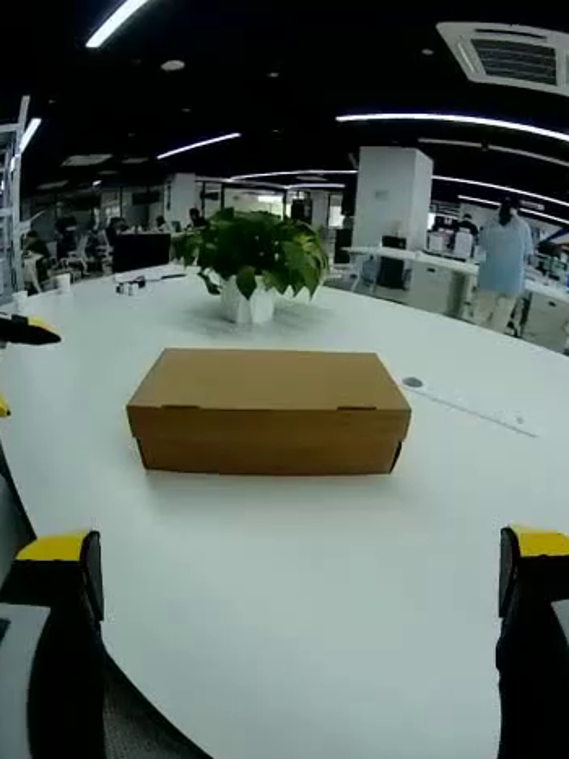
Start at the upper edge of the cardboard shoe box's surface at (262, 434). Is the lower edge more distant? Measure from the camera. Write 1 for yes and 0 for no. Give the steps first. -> Normal (right, down, forward): x=0.02, y=0.49, z=-0.87
Result: 1
